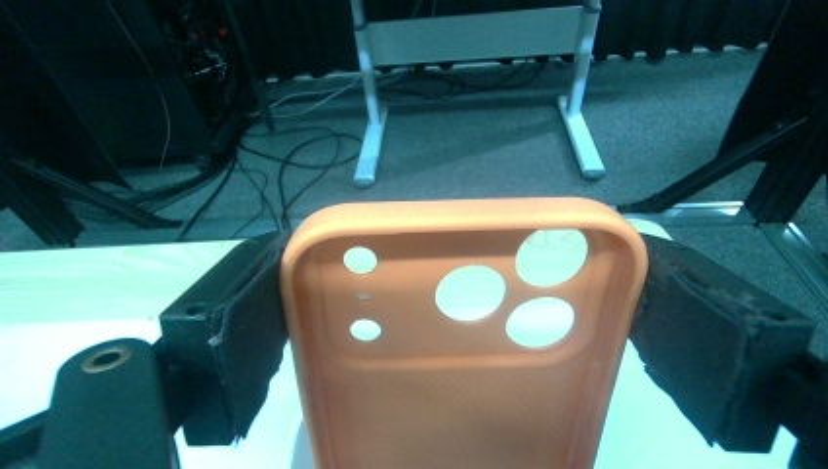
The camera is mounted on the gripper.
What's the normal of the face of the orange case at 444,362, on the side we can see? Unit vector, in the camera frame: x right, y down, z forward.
(0.00, 0.35, -0.94)
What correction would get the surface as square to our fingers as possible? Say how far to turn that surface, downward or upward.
turn it up by 2°
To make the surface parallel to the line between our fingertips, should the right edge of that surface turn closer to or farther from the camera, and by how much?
0°
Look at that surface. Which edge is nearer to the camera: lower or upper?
upper
